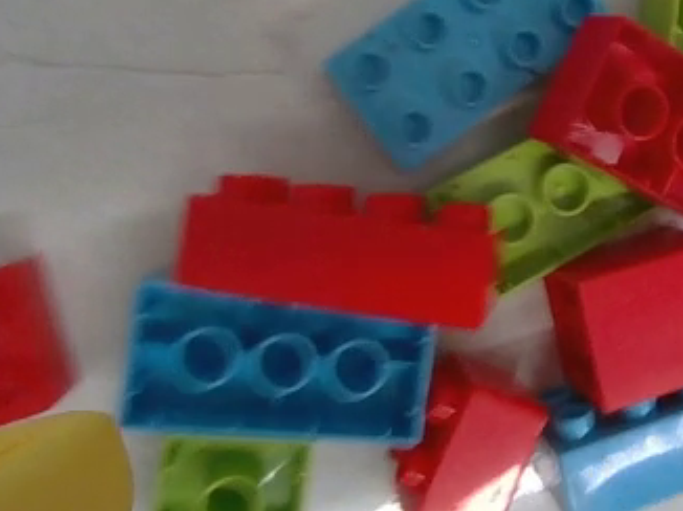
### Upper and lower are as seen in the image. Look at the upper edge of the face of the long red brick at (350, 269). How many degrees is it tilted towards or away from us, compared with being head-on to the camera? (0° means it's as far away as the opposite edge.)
Towards by 3 deg

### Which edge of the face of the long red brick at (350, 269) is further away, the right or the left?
Left

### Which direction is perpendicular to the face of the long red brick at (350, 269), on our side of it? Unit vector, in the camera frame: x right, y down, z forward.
(-0.26, 0.04, -0.96)

